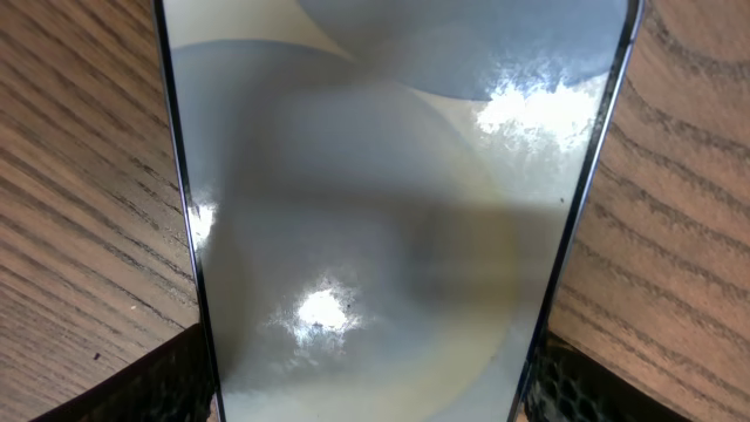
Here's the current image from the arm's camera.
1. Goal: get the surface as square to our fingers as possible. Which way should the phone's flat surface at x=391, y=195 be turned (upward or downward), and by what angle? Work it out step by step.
Normal (right, down, forward): (-0.03, 0.36, -0.93)
Fingers: (0.01, -0.44, 0.90)
Result: turn it down by 5 deg
